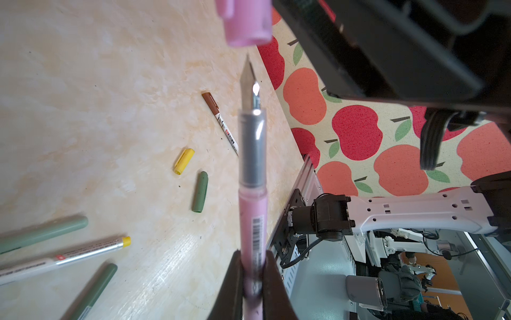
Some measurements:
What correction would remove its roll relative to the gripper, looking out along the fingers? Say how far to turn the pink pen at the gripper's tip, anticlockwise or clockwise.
Turn it 1 degree clockwise.

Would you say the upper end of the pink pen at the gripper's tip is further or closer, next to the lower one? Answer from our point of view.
Closer.

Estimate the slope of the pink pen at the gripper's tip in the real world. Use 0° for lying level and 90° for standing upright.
25 degrees.

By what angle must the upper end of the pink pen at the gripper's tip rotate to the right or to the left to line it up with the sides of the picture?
Turn it 1 degree right.

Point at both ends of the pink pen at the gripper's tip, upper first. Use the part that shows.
(250,56) and (254,319)

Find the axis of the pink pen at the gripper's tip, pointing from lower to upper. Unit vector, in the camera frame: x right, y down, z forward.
x=-0.01, y=-0.93, z=-0.36

